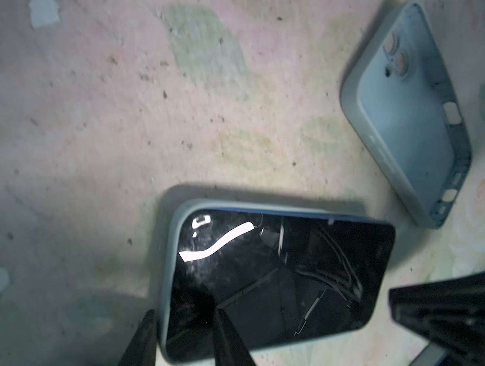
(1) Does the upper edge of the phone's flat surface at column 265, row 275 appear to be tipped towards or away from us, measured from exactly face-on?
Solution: Towards.
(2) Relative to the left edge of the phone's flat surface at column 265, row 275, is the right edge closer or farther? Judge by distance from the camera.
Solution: Farther.
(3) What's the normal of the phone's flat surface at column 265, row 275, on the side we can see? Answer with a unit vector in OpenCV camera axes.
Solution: [0.55, 0.11, -0.83]
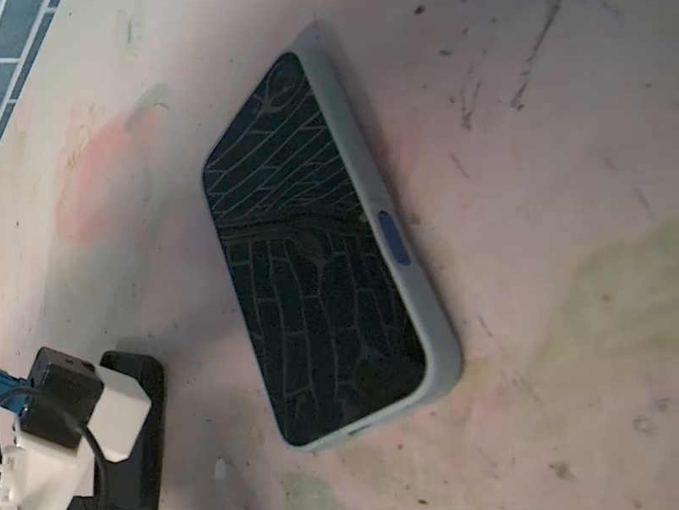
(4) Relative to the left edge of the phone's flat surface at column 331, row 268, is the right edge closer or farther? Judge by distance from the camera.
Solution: Closer.
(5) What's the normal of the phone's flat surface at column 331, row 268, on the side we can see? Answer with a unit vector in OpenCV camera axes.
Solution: [-0.75, -0.06, -0.66]
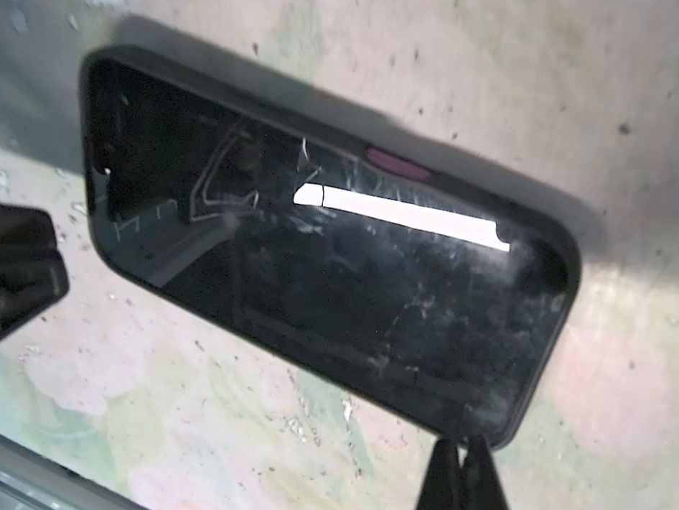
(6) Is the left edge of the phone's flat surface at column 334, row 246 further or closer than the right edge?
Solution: Further.
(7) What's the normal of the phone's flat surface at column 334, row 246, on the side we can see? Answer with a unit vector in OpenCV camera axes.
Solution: [-0.48, 0.45, -0.76]
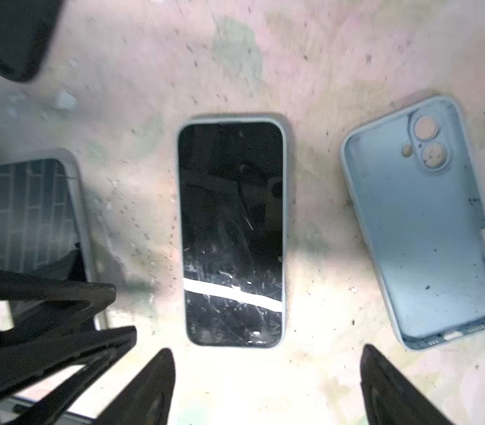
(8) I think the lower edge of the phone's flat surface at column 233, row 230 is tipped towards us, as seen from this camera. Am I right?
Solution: No.
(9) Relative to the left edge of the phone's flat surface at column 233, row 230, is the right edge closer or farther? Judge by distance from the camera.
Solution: Closer.
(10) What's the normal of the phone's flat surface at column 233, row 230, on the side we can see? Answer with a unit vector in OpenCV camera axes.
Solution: [-0.14, 0.12, -0.98]
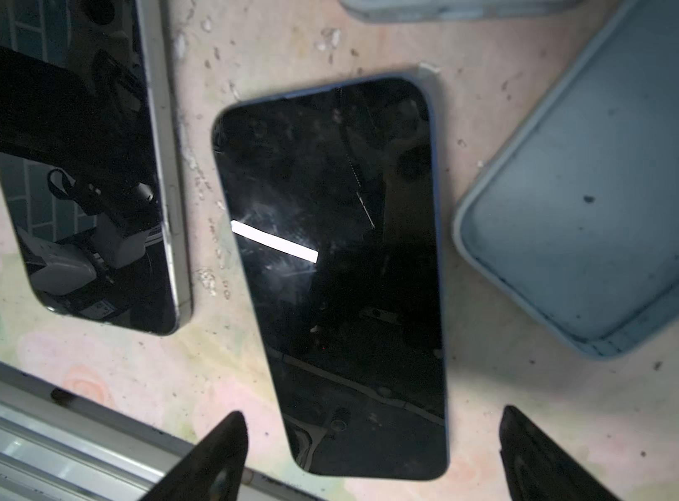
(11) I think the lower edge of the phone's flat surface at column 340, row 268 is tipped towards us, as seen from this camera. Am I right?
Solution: No.
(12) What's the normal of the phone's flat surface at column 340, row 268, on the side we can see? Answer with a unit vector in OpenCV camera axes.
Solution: [-0.24, 0.28, -0.93]
